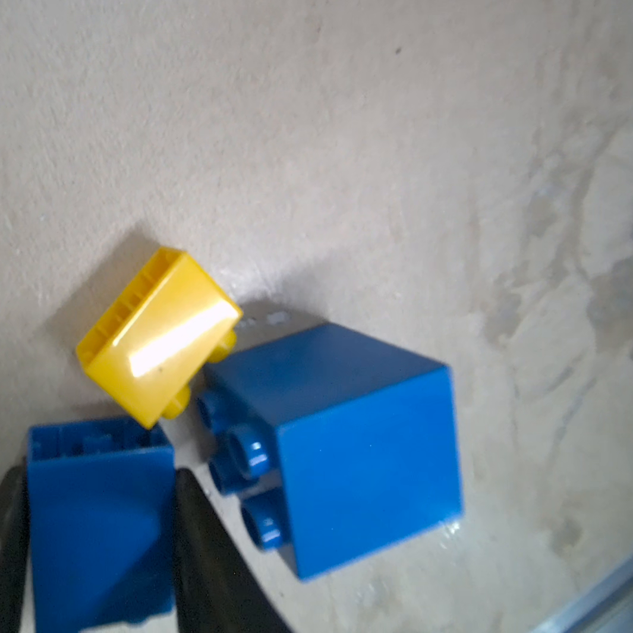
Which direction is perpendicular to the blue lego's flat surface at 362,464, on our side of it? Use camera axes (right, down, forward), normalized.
[0.61, 0.15, -0.77]
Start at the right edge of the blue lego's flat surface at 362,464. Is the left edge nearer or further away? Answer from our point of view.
nearer
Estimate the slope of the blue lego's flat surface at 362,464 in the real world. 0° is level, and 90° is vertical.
4 deg
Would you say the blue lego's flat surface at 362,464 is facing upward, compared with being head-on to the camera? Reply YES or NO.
NO
